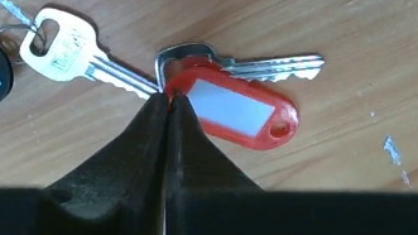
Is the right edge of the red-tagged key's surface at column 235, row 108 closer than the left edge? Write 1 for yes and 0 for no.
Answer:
0
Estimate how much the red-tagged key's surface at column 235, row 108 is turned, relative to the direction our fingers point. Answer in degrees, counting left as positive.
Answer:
-3
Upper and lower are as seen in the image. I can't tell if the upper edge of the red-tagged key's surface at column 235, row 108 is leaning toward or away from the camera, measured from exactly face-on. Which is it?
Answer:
toward
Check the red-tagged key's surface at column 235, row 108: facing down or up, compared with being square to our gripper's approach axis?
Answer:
up
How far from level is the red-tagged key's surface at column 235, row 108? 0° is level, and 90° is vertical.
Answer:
7°
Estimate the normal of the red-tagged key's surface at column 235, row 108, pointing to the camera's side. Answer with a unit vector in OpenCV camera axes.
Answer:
[0.08, 0.57, -0.82]
